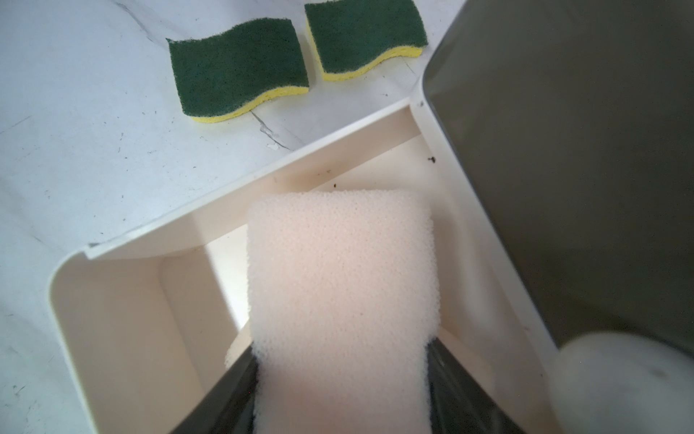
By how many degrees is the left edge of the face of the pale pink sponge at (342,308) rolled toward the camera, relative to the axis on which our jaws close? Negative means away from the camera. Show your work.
Normal (right, down, forward): [0.04, -0.13, -0.99]
Line between the fingertips: [1.00, 0.01, 0.01]
Result: 1
